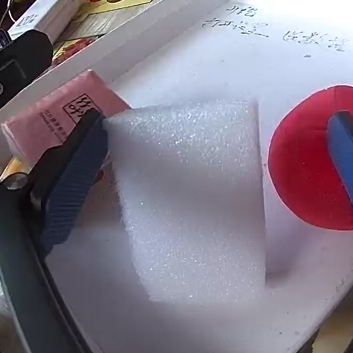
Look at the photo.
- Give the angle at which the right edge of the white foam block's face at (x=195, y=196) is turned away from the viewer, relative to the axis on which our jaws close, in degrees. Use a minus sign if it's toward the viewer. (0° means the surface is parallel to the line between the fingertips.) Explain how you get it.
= Normal (right, down, forward): [-0.22, 0.38, -0.90]
Line between the fingertips: [0.99, 0.03, -0.12]
Result: -6
